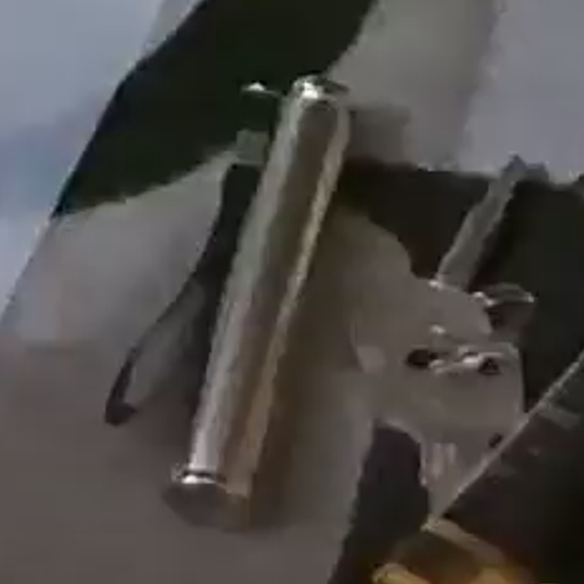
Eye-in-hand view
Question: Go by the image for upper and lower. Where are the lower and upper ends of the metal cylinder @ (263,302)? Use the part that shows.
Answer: (204,523) and (324,78)

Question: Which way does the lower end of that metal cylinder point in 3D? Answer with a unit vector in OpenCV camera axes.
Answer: (-0.20, 0.80, -0.56)

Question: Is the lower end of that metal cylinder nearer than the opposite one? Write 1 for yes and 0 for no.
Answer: 1

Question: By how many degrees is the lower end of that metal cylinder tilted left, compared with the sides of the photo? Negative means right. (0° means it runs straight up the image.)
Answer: 15

